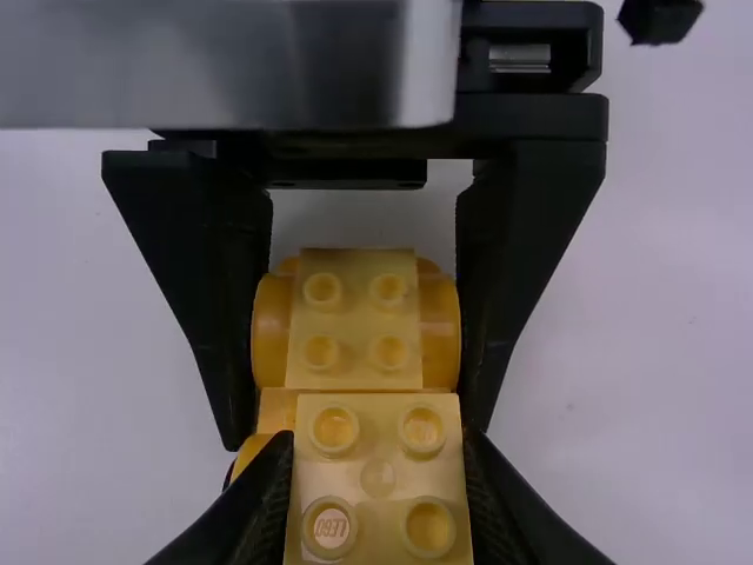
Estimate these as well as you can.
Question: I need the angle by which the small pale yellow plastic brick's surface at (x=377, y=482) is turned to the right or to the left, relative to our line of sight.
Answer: right by 3°

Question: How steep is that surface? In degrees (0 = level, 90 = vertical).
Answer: 2°

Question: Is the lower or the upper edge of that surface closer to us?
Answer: lower

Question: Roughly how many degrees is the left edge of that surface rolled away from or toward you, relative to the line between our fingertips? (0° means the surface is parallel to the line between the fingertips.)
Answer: toward by 3°

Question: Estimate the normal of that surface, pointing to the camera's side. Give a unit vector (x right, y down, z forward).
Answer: [0.04, -0.52, -0.85]

